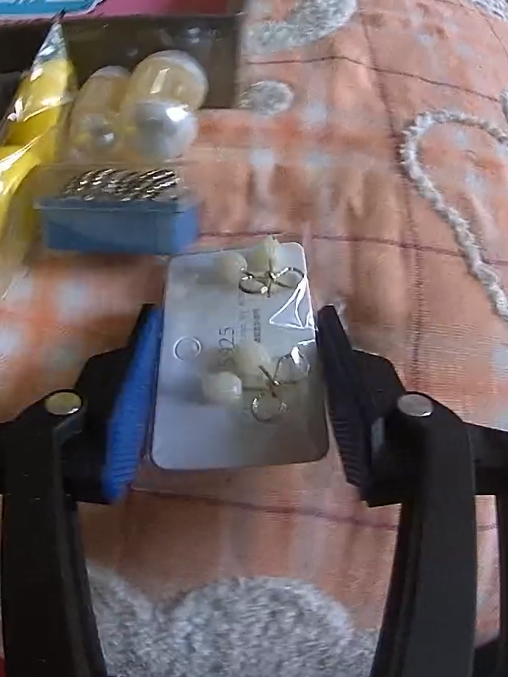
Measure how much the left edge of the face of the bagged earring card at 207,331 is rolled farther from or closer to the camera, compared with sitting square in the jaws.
5° farther from the camera
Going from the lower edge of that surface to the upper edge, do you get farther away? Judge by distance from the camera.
Yes
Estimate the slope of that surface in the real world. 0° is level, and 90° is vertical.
7°
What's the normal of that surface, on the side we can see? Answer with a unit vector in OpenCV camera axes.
[-0.06, -0.33, -0.94]
